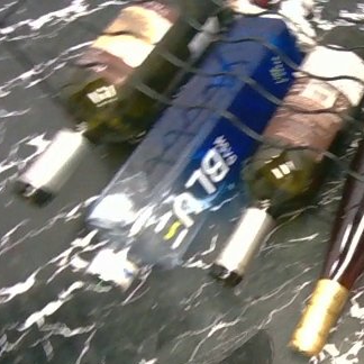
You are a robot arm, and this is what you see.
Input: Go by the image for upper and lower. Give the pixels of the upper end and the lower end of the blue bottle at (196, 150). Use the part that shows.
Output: (284, 22) and (107, 280)
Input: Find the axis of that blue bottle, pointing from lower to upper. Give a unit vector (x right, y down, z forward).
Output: (0.50, -0.78, 0.38)
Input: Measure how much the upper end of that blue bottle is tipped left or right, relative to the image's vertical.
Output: Right by 34°
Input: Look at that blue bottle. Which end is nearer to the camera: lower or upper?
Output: The lower end
